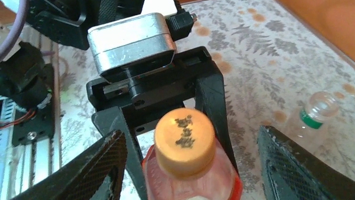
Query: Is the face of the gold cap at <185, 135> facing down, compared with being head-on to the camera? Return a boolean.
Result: False
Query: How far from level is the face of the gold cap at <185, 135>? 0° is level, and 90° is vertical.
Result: 7°
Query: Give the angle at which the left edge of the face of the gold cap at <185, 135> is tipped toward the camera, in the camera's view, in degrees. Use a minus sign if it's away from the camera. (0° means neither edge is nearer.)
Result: -3
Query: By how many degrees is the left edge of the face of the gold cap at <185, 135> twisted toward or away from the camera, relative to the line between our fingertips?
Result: Away by 1°
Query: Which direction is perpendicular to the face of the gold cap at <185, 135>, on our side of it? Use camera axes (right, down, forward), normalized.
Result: [-0.08, -0.46, -0.88]
